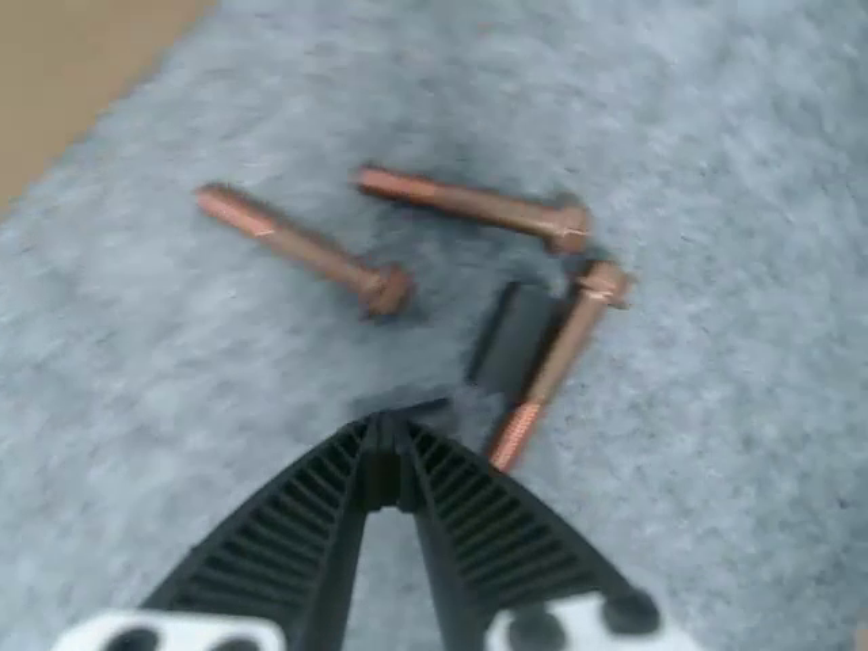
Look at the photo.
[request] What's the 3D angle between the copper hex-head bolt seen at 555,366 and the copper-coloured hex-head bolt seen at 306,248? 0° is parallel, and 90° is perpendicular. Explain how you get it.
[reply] Ends: upper 617,264; lower 494,466
Axis, lower to upper (right, down, forward): [0.51, -0.86, -0.05]
Other ends: right 404,303; left 199,187
Other axis, left to right: [0.86, 0.48, -0.15]
Result: 88 degrees.
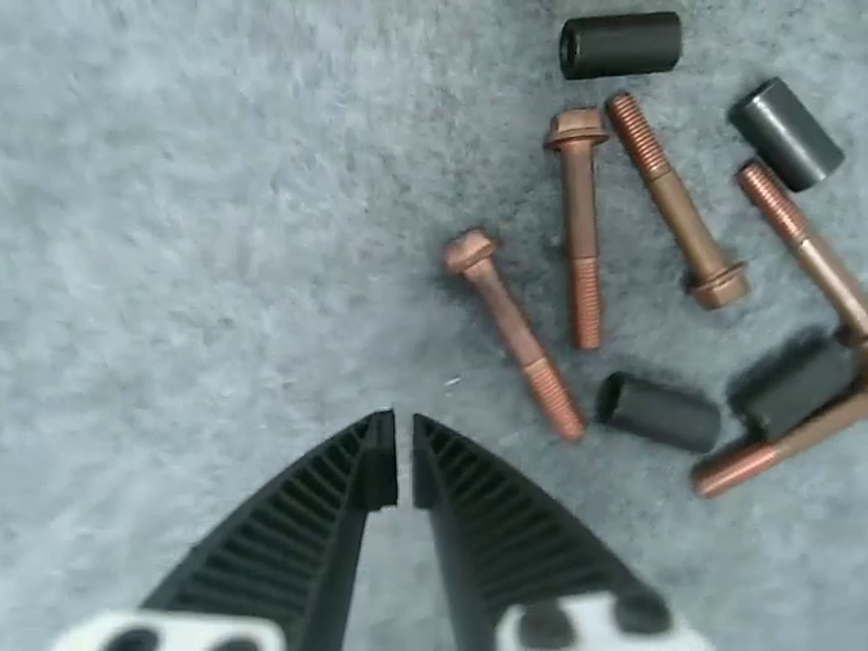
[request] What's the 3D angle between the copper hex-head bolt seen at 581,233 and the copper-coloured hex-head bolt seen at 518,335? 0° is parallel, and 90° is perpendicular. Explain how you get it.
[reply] Ends: upper 573,110; lower 590,349
Axis, lower to upper (right, down, forward): [-0.09, -0.99, -0.08]
Other ends: upper 461,235; lower 578,438
Other axis, lower to upper: [-0.51, -0.85, -0.13]
Result: 25 degrees.
